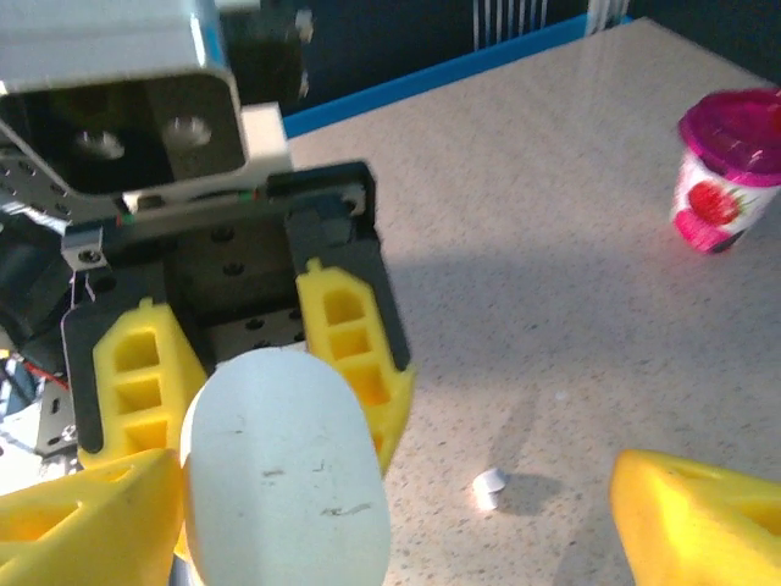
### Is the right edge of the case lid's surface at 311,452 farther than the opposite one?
yes

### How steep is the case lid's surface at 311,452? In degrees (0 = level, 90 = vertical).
27 deg

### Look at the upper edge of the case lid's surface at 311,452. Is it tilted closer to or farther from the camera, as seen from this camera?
farther from the camera

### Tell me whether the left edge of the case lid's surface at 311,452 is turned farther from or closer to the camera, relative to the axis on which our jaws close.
closer to the camera

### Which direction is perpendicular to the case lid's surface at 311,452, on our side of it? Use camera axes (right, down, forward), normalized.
[0.29, -0.47, -0.84]

